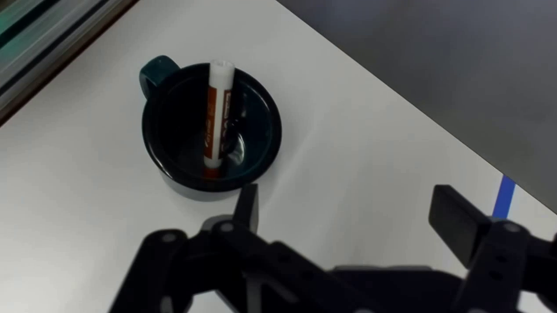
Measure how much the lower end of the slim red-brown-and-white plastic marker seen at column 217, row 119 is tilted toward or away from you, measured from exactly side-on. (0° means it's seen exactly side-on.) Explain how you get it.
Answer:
Ends: lower column 211, row 177; upper column 223, row 60
Axis, upper to lower (right, down, forward): (-0.19, 0.80, 0.56)
Result: 31° away
